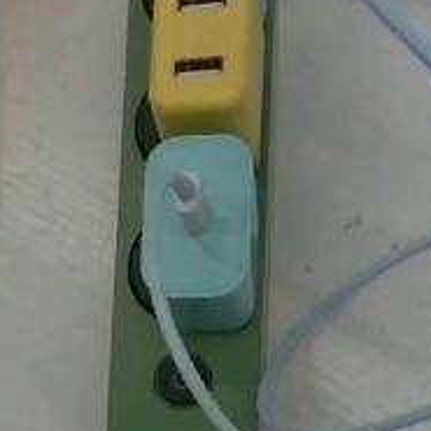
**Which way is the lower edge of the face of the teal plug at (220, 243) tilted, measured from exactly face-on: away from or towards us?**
Towards.

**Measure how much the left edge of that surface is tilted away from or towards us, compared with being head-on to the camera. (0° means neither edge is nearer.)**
6° away.

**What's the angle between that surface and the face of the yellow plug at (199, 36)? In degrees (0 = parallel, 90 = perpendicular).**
1°.

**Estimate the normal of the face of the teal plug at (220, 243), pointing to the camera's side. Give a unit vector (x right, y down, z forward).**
(-0.11, -0.35, -0.93)

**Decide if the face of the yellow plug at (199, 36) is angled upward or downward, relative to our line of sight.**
Up.

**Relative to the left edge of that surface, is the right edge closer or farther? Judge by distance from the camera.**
Closer.

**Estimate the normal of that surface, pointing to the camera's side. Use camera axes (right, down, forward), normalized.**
(-0.09, -0.35, -0.93)

